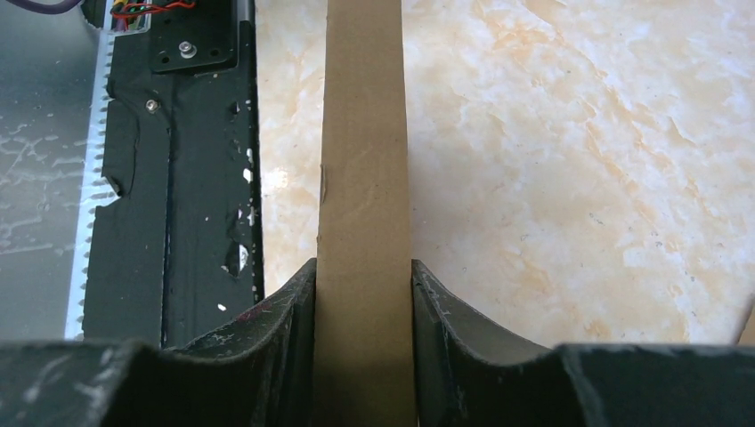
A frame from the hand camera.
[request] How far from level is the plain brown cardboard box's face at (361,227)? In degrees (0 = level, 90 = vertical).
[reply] 8 degrees
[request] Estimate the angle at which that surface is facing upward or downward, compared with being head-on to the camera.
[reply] 15 degrees up
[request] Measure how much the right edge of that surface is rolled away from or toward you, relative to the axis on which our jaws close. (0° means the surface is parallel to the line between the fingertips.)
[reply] 5 degrees away
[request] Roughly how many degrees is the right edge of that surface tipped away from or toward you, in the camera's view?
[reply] 3 degrees away
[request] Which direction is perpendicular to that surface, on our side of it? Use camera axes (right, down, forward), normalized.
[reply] (0.10, -0.29, -0.95)
